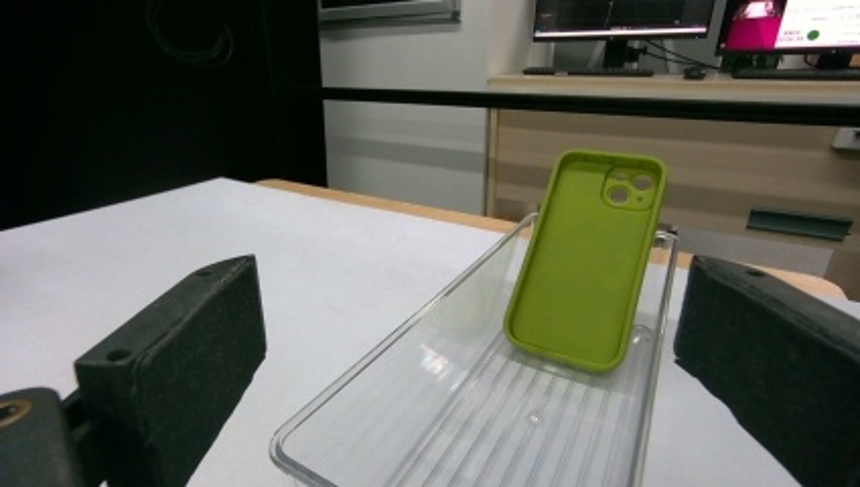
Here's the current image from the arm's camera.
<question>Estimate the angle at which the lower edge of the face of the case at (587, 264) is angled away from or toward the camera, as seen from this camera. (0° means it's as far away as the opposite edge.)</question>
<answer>toward by 23°</answer>
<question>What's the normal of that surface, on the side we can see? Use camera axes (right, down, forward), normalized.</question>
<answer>[-0.33, -0.44, -0.84]</answer>
